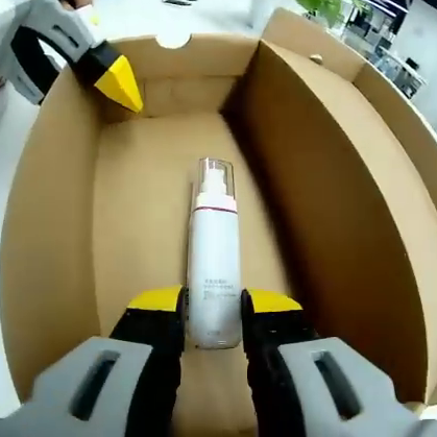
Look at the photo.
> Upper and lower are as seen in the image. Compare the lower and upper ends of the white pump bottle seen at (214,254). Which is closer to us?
lower
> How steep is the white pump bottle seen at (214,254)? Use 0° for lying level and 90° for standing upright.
1 degree
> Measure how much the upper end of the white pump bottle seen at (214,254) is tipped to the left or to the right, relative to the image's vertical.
0 degrees
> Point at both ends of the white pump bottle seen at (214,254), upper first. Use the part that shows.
(213,158) and (214,348)
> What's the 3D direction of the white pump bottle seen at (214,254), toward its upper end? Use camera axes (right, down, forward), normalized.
x=-0.02, y=-0.90, z=0.43
